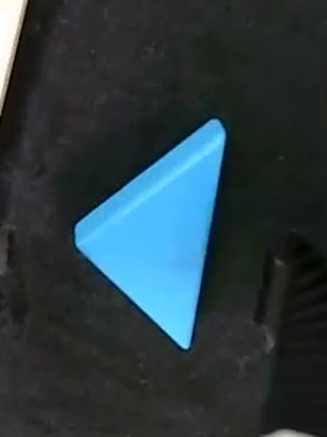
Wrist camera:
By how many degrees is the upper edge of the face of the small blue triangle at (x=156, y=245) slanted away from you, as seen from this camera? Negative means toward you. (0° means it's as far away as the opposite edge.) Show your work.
Normal (right, down, forward): x=0.12, y=0.46, z=-0.88
Result: -30
